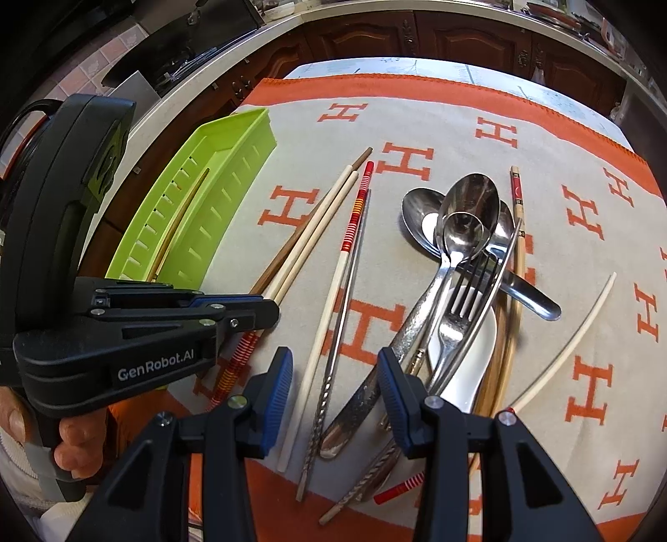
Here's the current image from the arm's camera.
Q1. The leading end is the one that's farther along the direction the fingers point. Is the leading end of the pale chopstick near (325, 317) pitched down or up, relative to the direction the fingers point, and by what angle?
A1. 58 degrees up

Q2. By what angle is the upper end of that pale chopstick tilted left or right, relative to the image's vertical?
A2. 16 degrees right

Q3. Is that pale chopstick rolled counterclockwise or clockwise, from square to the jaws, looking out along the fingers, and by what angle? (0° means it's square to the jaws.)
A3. 18 degrees clockwise

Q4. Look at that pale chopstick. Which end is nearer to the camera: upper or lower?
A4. lower

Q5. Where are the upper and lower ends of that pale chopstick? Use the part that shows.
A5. (371, 162) and (280, 472)

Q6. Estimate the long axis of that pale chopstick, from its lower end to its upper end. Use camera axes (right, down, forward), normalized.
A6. [0.27, -0.90, 0.34]

